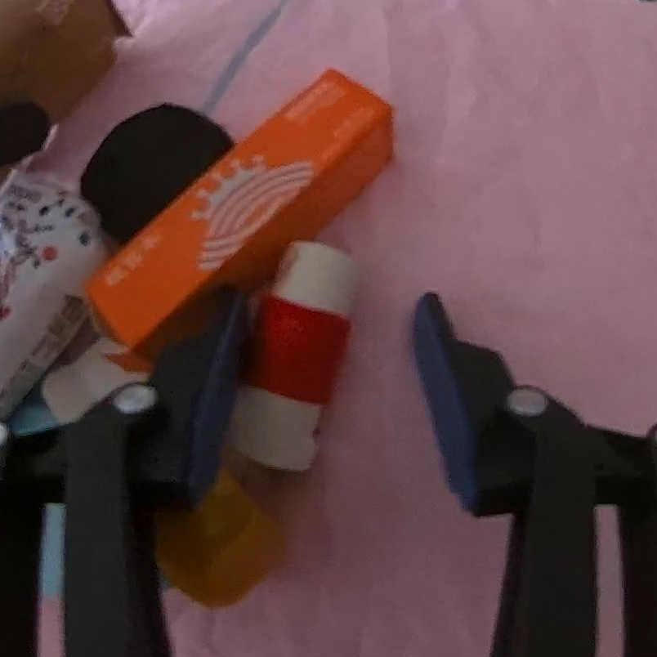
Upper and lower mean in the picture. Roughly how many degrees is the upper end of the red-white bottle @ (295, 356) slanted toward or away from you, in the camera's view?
2 degrees away
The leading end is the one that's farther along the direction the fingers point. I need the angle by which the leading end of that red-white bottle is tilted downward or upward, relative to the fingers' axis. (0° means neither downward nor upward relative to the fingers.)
53 degrees up
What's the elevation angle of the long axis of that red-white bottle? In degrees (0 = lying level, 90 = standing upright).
5 degrees
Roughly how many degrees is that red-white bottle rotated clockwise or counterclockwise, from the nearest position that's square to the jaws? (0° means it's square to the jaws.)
17 degrees CW
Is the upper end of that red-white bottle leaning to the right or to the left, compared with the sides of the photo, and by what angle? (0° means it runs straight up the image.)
15 degrees right
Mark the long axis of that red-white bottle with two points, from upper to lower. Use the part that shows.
(325, 243) and (265, 467)
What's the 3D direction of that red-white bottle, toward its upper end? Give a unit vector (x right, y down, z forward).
[0.24, -0.97, 0.10]
